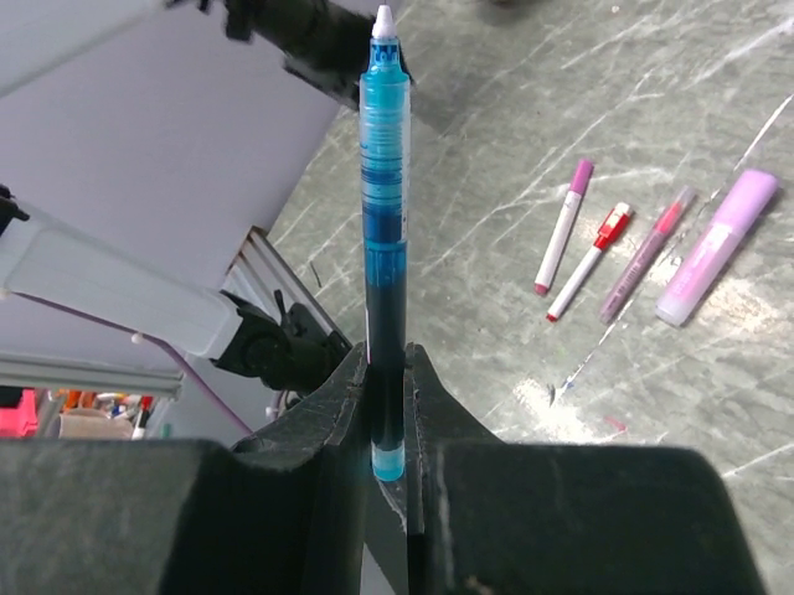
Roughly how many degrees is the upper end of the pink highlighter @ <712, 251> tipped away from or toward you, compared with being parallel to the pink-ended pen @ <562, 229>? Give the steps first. Ends: upper <765, 172>; lower <664, 321>
Axis, lower to upper (right, down, forward): x=0.47, y=-0.85, z=-0.23
Other ends: upper <587, 160>; lower <538, 294>
Other axis, lower to upper: x=0.35, y=-0.93, z=0.01
Result: 8° toward
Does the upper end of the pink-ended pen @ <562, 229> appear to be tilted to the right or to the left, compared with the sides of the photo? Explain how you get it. Ends: upper <587, 160>; lower <538, 294>
Result: right
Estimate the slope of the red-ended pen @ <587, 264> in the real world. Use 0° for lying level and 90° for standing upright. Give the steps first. Ends: lower <549, 320>; upper <628, 205>
Axis, upper to lower (right, down, forward): x=-0.50, y=0.83, z=0.23
Up: x=-0.65, y=-0.24, z=-0.73
Result: 2°
